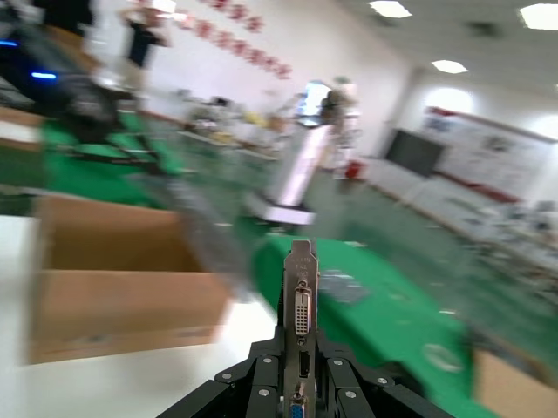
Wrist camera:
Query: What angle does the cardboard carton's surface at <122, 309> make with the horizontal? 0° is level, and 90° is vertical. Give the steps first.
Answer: Normal (right, down, forward): (0.51, 0.46, -0.73)
Up: (0.40, -0.88, -0.27)
Result: 90 degrees.
